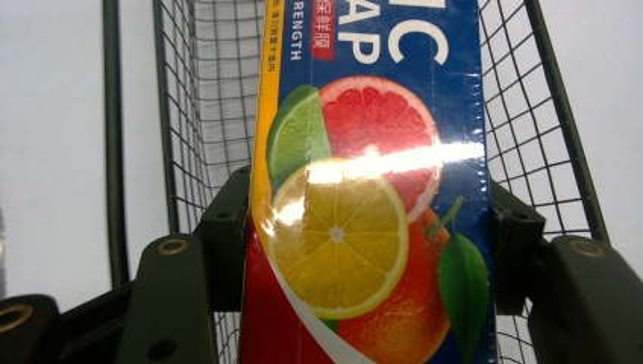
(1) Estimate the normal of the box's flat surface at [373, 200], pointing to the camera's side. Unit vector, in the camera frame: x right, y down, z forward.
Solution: x=-0.03, y=-0.20, z=-0.98
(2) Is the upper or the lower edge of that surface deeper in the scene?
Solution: the upper edge
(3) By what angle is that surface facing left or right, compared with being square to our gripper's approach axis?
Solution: left by 2 degrees
